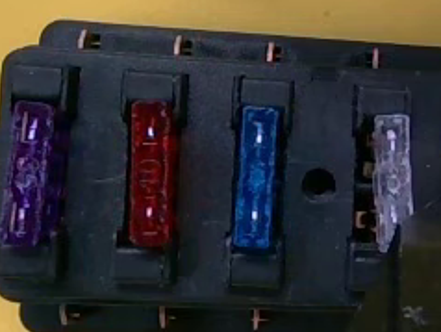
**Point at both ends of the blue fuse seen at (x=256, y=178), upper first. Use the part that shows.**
(x=262, y=107) and (x=250, y=249)

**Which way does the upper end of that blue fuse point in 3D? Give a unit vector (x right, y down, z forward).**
[0.08, -0.99, 0.11]

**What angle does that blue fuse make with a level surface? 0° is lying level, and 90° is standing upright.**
3 degrees.

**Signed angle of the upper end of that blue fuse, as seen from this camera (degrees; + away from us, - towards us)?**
6

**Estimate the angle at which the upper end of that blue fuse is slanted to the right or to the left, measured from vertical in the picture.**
5 degrees right.

